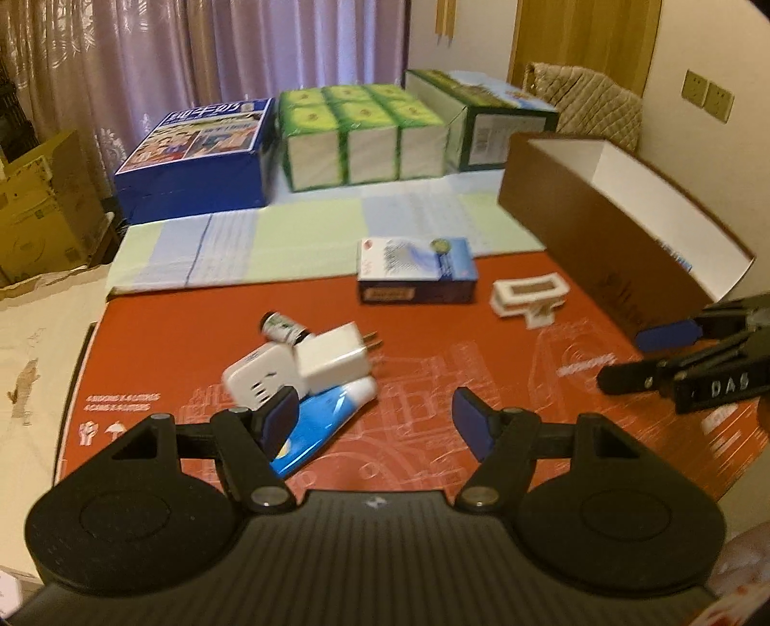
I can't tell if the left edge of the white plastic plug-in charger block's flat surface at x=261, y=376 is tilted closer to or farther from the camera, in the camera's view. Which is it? closer
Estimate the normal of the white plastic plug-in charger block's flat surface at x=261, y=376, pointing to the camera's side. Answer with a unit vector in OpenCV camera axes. x=0.54, y=-0.10, z=-0.84
